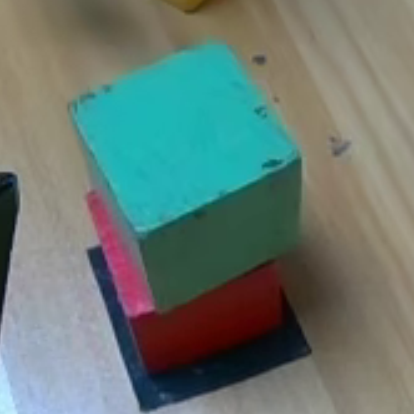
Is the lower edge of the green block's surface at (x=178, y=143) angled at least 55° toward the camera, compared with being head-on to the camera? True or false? False
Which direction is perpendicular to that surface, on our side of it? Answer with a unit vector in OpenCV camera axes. [-0.06, -0.54, -0.84]
